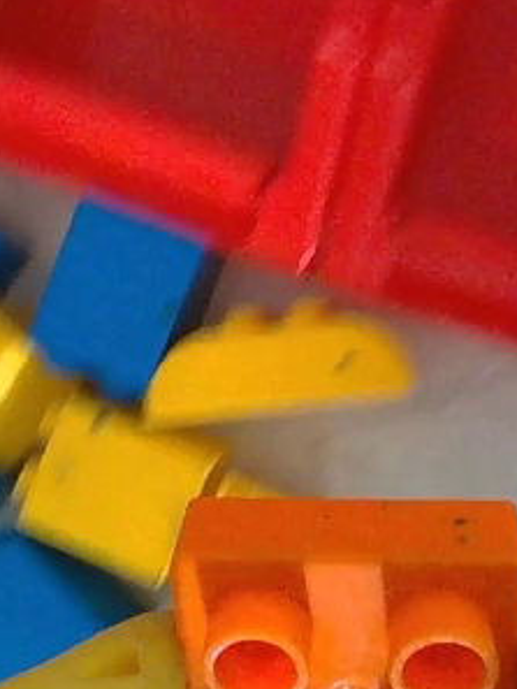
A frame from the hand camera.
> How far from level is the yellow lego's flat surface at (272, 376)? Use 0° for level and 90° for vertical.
0 deg
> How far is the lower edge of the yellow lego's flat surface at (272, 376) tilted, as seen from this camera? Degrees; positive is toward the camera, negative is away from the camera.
-4
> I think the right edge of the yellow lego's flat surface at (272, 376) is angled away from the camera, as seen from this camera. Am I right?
Nope
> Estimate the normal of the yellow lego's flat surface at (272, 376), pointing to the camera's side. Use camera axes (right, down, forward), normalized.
[-0.16, 0.04, -0.99]
